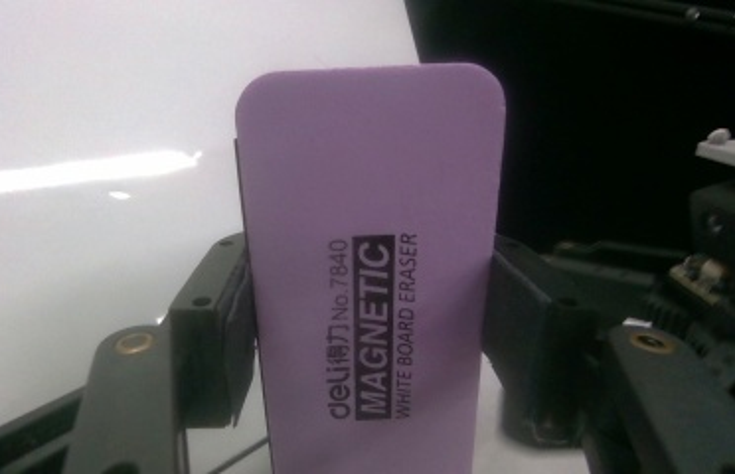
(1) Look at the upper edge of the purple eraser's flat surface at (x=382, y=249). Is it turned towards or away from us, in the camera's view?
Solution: towards
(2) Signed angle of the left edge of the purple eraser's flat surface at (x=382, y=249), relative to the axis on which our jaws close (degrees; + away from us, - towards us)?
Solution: -1
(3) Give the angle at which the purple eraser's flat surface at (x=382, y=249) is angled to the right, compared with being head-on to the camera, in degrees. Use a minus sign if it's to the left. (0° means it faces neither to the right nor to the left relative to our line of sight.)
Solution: 8
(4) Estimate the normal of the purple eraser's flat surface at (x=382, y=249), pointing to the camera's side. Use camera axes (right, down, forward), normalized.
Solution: x=0.11, y=0.18, z=-0.98
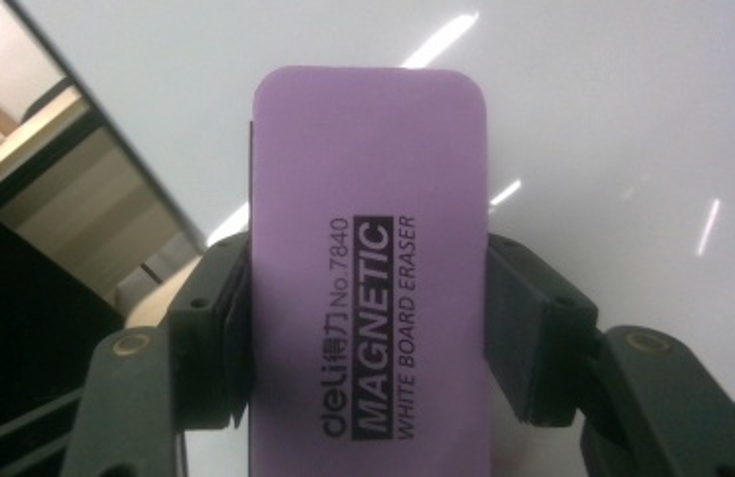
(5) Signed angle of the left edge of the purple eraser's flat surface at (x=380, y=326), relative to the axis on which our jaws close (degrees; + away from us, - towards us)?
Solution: 3
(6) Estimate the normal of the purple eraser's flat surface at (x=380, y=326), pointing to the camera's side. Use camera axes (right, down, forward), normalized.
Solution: x=0.06, y=0.01, z=-1.00
